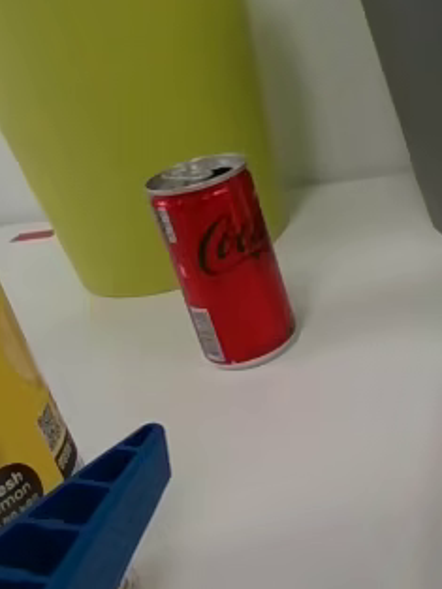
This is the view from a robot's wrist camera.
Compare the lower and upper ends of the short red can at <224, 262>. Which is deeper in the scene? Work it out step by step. Ends: upper <192, 159>; lower <257, 363>
Axis, lower to upper (right, down, forward): (-0.29, -0.87, -0.40)
Result: lower
